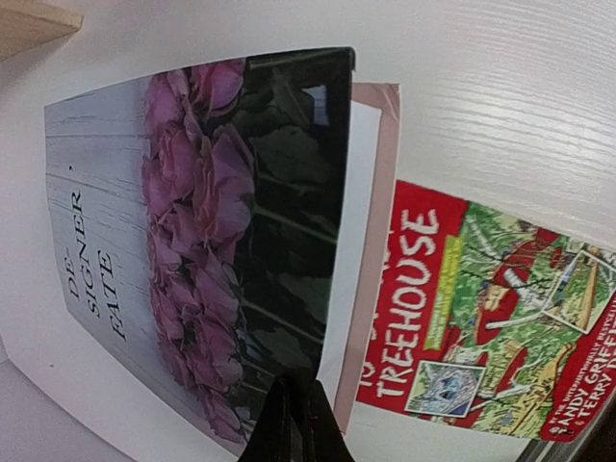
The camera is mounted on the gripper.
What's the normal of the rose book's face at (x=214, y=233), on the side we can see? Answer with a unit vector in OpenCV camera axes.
(-0.52, 0.23, -0.82)
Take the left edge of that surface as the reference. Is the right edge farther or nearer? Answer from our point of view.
Nearer.
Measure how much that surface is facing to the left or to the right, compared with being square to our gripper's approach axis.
33 deg to the left.
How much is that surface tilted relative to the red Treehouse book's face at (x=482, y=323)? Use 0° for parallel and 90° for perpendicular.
16 deg.
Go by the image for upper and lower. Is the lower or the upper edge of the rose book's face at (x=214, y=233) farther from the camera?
The lower edge.
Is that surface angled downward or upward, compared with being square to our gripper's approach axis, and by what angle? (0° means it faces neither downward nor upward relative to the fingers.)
10 deg upward.
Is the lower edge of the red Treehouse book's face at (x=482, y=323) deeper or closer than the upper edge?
Deeper.
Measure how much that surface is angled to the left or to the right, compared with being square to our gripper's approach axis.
17 deg to the left.
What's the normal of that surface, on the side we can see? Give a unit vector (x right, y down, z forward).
(-0.27, 0.25, -0.93)
